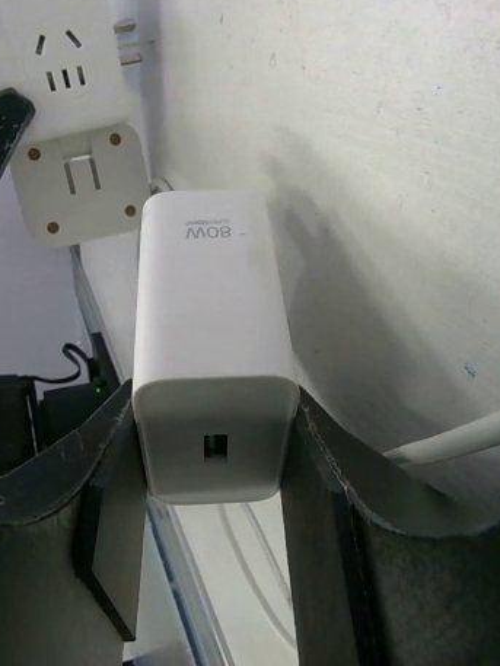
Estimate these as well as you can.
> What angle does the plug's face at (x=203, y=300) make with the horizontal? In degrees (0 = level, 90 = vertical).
82°
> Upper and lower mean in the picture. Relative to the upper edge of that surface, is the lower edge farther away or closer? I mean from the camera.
Closer
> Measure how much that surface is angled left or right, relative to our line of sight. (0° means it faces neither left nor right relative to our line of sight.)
0°
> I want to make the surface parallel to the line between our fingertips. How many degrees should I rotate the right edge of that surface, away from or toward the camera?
Turn it toward the camera by 2°
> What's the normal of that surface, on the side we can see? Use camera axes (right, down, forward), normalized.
(0.07, -0.60, -0.80)
